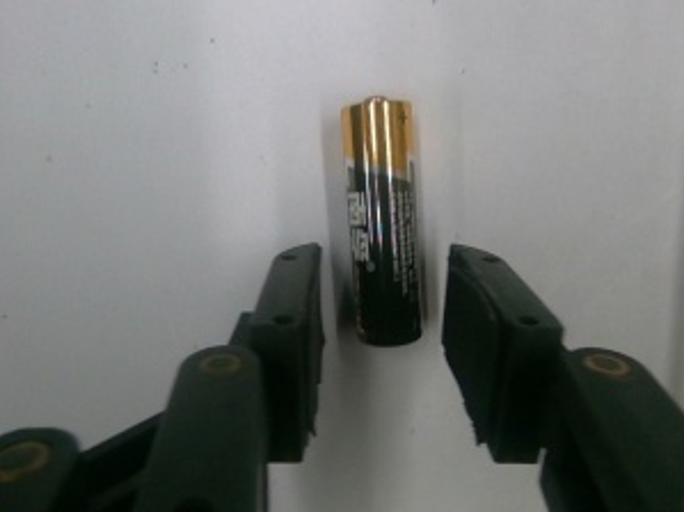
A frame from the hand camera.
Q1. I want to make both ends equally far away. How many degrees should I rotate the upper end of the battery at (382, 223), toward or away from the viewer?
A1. Turn it away from the viewer by 3°

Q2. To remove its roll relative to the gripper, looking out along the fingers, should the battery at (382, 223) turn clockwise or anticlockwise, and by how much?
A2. Turn it clockwise by 5°

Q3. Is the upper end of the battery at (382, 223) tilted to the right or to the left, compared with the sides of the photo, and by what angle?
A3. To the left by 4°

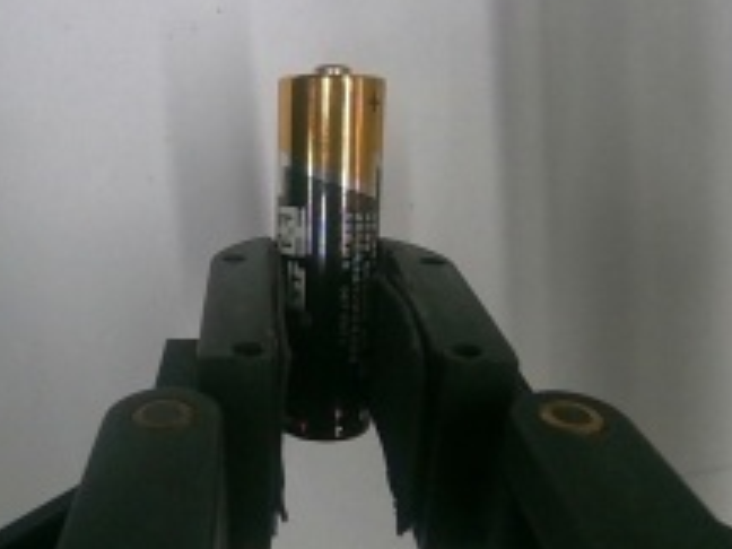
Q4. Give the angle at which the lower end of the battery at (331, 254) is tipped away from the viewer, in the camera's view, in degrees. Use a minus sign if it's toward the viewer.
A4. 12

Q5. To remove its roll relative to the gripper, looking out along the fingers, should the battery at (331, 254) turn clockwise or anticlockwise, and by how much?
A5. 0°

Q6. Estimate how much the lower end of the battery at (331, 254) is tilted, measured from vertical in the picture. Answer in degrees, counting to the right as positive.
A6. -1

